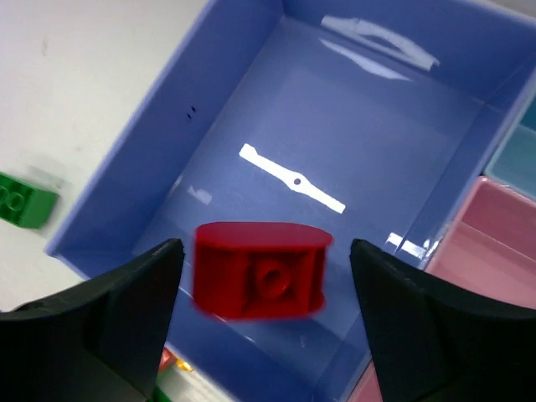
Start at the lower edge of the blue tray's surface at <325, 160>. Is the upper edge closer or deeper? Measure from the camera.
Deeper
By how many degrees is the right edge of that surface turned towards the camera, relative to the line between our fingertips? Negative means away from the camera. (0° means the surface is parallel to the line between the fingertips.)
9
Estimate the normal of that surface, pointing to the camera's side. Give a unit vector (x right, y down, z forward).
x=-0.16, y=-0.16, z=-0.97
